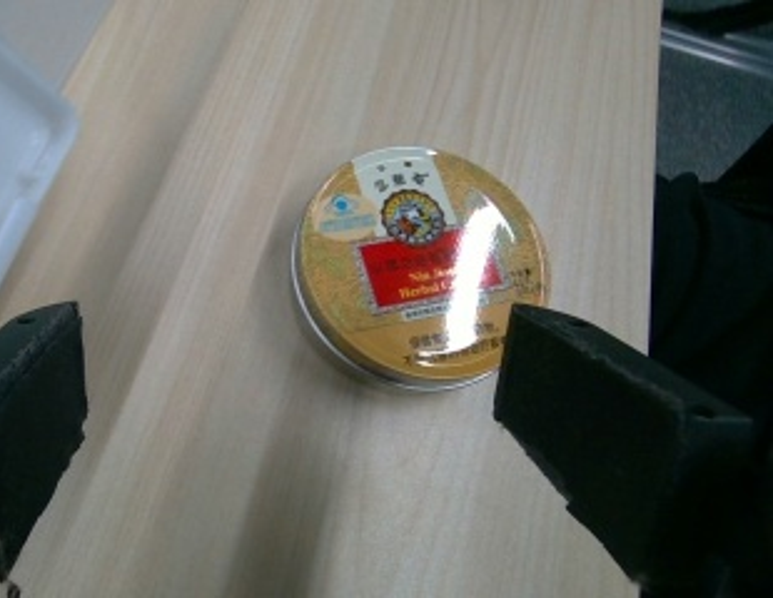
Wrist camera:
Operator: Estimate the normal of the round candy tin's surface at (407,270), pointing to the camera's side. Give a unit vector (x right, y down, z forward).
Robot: [0.30, -0.34, -0.89]
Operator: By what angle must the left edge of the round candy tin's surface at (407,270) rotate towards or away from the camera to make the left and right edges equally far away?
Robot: turn it away from the camera by 21 degrees
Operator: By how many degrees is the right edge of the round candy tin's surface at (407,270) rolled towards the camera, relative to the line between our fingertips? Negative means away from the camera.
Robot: -3
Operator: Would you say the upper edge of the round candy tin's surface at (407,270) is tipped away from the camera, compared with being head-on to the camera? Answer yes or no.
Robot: yes
